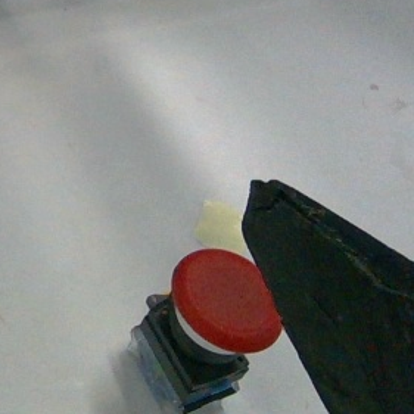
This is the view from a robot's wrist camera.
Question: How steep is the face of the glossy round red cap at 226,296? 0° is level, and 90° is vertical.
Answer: 1°

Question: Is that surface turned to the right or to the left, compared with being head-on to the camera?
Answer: to the right

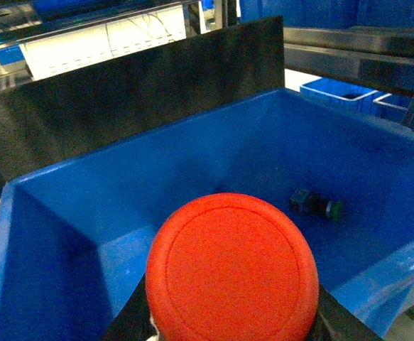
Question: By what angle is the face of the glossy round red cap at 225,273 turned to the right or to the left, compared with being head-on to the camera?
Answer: 8° to the right

